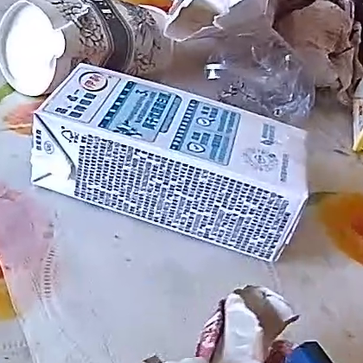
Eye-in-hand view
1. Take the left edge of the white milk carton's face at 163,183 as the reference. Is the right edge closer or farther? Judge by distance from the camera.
closer
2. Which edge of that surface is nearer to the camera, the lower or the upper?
upper
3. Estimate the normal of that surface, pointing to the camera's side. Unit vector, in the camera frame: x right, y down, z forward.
(-0.21, 0.56, -0.80)
